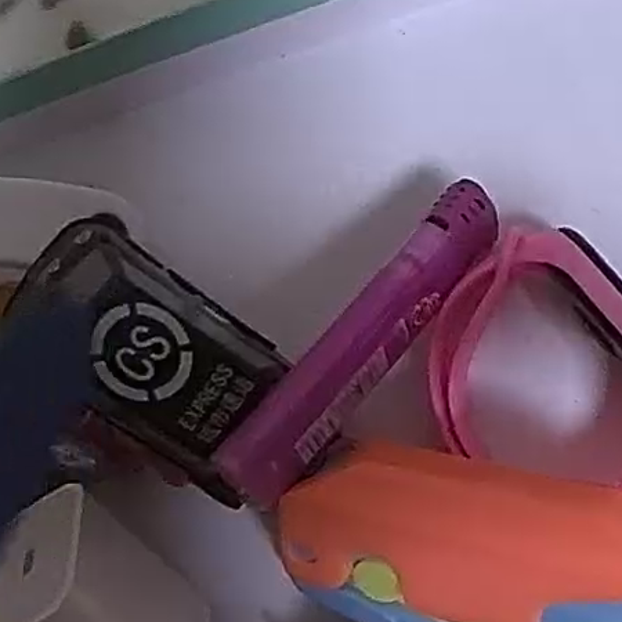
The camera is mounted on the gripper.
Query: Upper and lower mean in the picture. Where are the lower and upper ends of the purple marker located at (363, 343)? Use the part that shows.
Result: (236, 491) and (486, 191)
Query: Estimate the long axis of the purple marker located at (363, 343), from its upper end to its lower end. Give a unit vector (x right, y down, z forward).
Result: (-0.63, 0.73, -0.26)
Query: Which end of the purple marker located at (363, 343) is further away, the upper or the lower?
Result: the upper end
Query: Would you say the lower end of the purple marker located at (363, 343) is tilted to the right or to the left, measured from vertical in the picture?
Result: left
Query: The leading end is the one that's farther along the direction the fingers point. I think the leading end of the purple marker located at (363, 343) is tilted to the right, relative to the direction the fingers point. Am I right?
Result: yes
